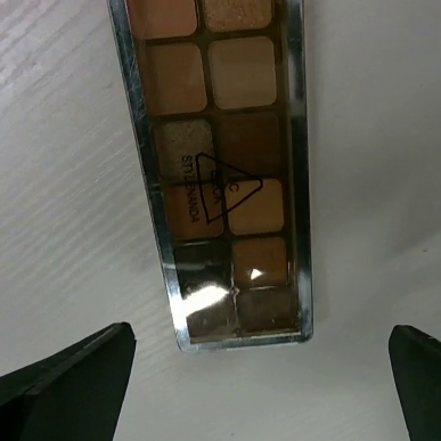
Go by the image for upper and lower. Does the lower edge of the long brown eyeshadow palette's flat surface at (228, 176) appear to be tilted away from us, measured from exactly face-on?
yes
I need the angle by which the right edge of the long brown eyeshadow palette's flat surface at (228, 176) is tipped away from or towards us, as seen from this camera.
towards us by 1°
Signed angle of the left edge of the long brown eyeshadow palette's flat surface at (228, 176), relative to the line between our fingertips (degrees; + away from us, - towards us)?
-3
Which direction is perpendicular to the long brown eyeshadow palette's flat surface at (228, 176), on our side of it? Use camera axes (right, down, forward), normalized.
[-0.04, 0.38, -0.93]
